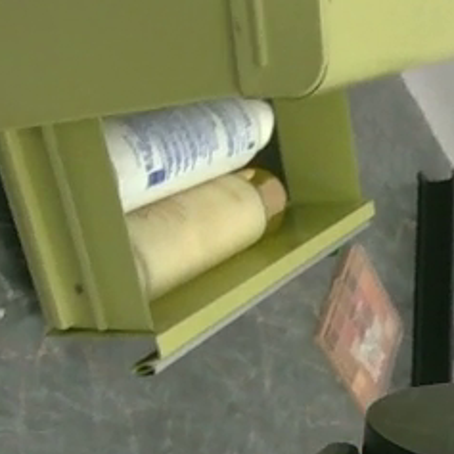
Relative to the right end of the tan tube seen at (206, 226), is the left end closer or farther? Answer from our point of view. closer
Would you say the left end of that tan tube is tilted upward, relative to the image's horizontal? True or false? false
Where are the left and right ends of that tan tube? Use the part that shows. (128, 270) and (282, 184)
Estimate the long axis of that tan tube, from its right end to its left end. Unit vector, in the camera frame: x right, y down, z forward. (-0.50, 0.31, -0.81)
